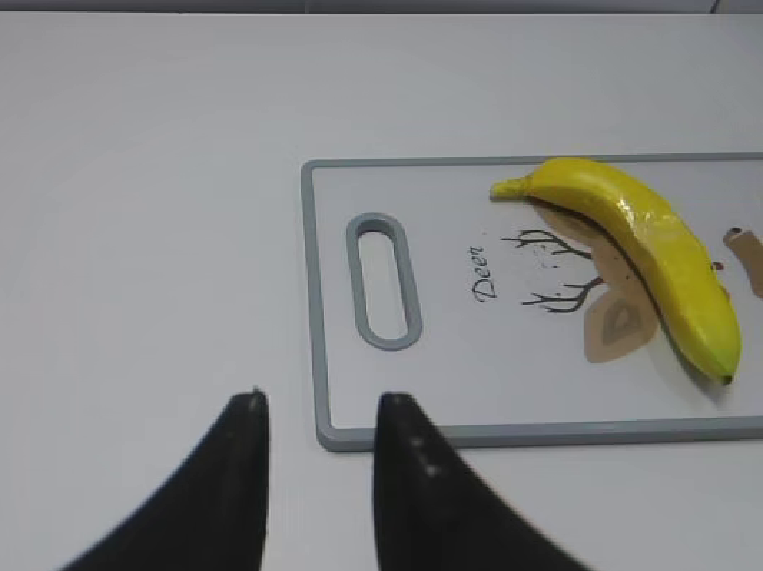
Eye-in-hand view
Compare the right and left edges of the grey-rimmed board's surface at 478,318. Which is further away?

The right edge

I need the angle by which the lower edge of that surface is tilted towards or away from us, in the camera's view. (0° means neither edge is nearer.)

37° towards us

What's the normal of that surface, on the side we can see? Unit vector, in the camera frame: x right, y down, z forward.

[0.08, -0.63, -0.77]

